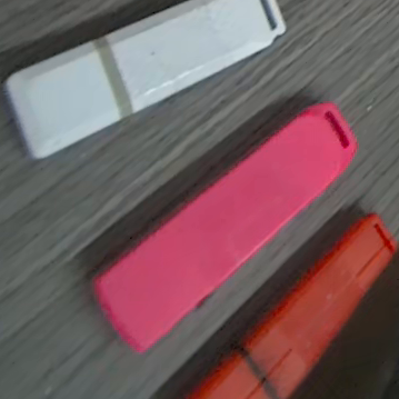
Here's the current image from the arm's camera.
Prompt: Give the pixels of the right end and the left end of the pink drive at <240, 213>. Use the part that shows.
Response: <346, 123> and <111, 323>

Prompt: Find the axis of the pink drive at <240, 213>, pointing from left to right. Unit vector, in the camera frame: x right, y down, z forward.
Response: x=0.79, y=-0.58, z=0.21

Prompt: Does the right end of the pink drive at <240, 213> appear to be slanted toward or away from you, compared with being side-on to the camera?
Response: away

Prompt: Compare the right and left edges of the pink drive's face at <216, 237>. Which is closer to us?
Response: left

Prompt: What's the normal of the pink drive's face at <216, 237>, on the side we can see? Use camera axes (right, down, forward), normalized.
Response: x=0.26, y=0.01, z=-0.97

